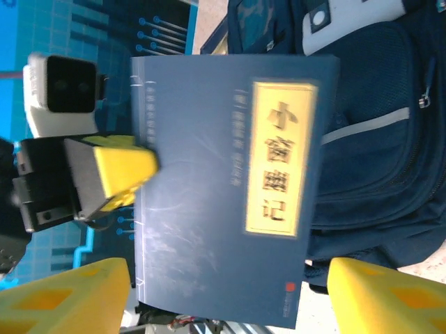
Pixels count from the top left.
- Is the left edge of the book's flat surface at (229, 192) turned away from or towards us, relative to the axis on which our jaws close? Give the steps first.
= Normal (right, down, forward): x=-0.26, y=0.25, z=-0.93
Line between the fingertips: x=1.00, y=-0.01, z=-0.01
Result: Away.
